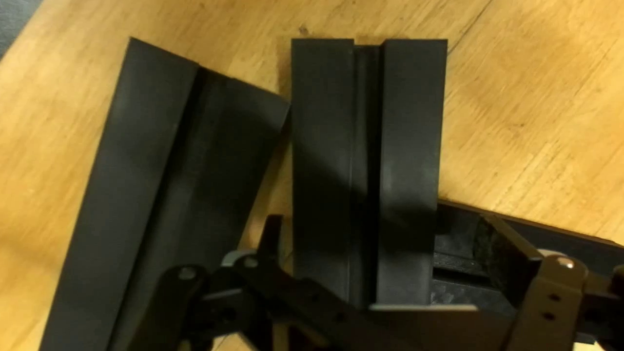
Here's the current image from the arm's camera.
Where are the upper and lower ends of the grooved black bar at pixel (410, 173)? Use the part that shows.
(416, 38) and (404, 306)

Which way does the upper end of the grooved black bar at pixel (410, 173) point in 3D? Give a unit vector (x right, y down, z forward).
x=-0.02, y=-0.98, z=-0.21

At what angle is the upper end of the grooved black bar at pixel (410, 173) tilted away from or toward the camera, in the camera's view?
13 deg toward.

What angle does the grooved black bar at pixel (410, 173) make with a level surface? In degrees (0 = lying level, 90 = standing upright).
2 deg.

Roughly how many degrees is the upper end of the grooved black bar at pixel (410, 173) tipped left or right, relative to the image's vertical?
3 deg right.

